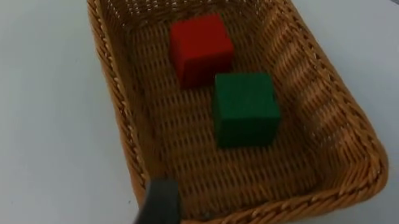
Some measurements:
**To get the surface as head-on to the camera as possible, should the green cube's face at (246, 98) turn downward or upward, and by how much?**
Turn it downward by 36°

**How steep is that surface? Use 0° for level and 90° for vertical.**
1°

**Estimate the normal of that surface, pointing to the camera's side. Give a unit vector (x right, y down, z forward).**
(0.07, -0.56, -0.83)

